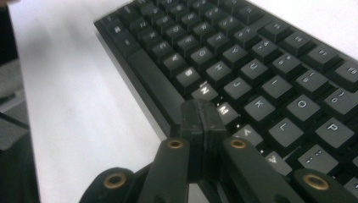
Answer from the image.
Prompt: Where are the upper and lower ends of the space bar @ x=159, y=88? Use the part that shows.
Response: x=134, y=52 and x=182, y=121

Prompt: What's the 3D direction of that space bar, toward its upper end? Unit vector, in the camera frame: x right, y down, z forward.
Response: (-0.52, -0.69, 0.51)

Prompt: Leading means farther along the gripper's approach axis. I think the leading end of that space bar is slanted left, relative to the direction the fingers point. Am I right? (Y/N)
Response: Y

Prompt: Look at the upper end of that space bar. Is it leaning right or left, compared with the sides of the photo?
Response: left

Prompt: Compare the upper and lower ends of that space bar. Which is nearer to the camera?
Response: lower

